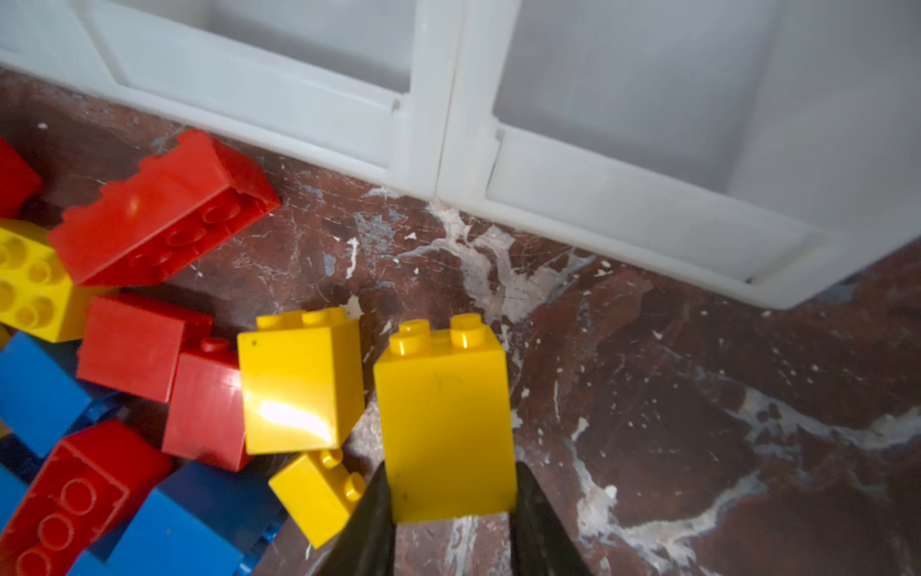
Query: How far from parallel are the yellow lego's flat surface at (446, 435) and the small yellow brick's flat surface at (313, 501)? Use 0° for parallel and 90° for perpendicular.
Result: 3 degrees.
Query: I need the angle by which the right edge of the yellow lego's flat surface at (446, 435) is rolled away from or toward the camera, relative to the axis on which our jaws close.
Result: 2 degrees toward.
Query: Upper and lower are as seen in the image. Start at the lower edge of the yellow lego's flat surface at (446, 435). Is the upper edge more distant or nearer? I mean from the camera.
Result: Nearer.
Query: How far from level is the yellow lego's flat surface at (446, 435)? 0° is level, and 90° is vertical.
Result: 3 degrees.
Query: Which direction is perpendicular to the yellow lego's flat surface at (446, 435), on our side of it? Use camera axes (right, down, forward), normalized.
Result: [0.01, 0.09, -1.00]
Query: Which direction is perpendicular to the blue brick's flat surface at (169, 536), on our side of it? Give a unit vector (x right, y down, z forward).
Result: [0.01, 0.03, -1.00]
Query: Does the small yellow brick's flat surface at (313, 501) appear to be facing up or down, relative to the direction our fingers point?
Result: Up.
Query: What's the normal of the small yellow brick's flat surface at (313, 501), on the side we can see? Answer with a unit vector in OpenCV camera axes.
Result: [0.01, 0.04, -1.00]
